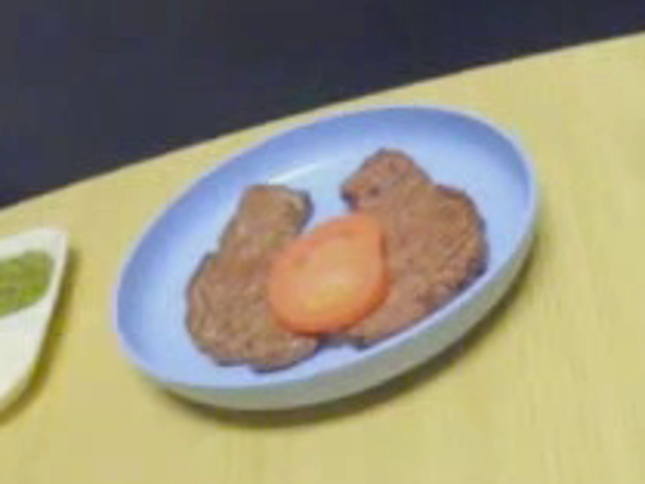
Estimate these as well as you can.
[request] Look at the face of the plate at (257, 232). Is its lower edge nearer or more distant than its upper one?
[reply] Nearer.
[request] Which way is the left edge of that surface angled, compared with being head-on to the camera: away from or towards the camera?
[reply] Away.
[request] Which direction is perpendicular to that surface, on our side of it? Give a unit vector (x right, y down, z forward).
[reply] x=-0.34, y=-0.73, z=-0.60
